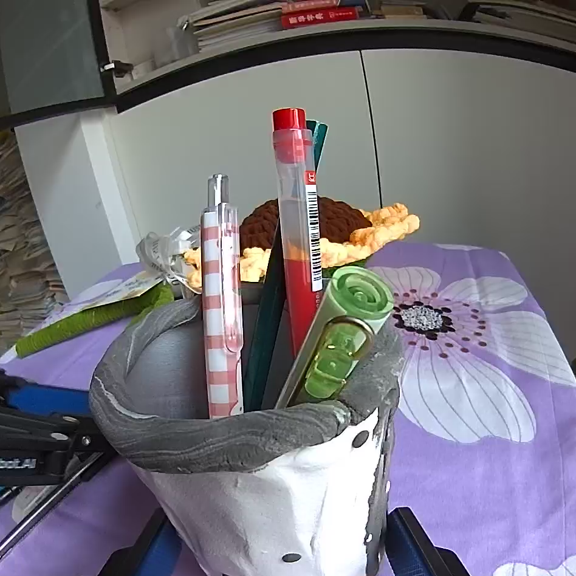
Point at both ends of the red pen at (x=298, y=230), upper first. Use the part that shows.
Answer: (x=291, y=107) and (x=304, y=355)
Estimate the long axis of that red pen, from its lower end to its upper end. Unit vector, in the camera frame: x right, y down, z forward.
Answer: x=-0.05, y=-0.98, z=-0.19
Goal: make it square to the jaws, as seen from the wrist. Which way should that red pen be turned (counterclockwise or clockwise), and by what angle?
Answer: turn it 4° CW
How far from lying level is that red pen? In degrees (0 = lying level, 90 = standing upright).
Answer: 77°
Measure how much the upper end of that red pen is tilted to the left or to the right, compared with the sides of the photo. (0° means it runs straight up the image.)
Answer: 3° left
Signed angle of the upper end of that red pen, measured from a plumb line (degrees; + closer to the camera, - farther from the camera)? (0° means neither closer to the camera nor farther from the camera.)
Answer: -11
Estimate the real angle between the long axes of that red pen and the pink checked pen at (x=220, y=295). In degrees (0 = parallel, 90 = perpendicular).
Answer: 16°
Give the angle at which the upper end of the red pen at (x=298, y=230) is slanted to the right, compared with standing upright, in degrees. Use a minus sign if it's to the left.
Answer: 6
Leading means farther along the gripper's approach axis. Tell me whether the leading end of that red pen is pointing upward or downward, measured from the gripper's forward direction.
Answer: down
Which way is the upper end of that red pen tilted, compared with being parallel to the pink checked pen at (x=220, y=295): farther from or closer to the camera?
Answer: closer
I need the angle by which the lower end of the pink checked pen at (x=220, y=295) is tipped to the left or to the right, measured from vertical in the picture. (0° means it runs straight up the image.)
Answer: 2° right
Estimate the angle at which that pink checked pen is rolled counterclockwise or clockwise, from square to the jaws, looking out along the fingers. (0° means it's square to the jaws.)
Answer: 1° CCW
